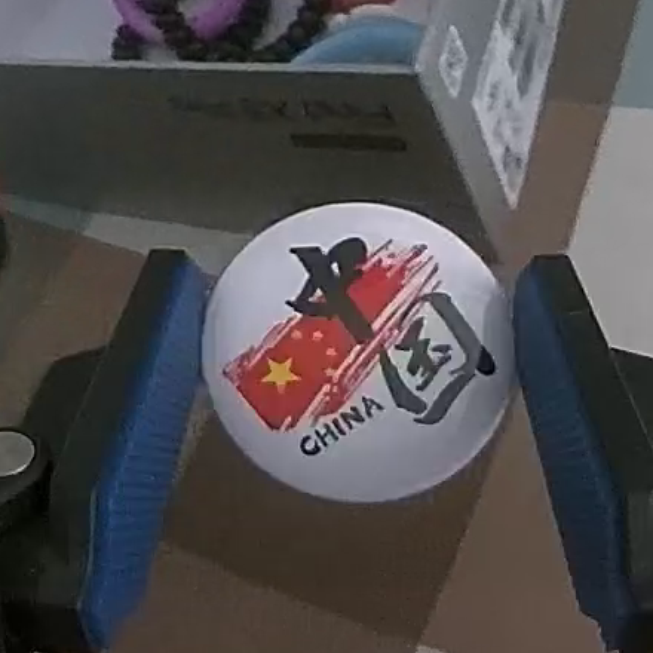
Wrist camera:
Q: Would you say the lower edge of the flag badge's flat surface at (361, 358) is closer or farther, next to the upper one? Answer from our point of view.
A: Closer
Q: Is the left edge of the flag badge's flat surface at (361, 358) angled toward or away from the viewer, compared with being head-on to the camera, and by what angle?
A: 0 degrees
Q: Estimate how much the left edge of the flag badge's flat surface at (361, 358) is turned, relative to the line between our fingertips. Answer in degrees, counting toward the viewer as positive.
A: 0
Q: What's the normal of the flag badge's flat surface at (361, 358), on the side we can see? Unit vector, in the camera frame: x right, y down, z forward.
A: x=-0.04, y=-0.20, z=-0.98
